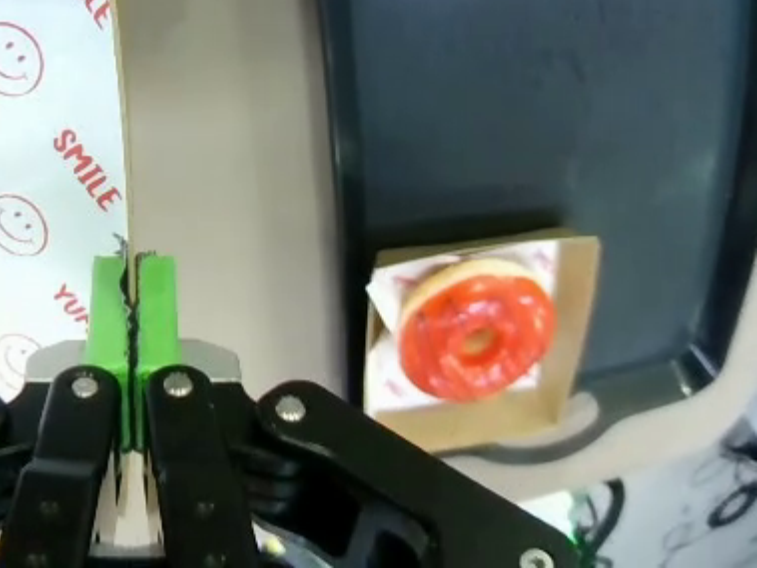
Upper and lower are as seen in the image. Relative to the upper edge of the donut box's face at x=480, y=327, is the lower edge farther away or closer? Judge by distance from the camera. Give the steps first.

Normal (right, down, forward): [0.19, 0.46, -0.87]
Result: farther away

